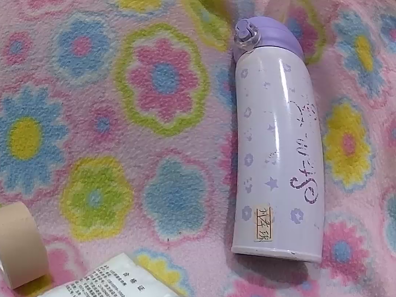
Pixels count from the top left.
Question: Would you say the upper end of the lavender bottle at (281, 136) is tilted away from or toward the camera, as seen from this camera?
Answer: Away

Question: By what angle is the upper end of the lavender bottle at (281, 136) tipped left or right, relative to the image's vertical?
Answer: 4 deg left

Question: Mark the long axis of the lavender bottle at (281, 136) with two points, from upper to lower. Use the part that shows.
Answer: (261, 16) and (276, 258)

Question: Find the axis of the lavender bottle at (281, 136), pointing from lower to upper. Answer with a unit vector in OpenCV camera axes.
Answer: x=0.09, y=-0.91, z=0.40

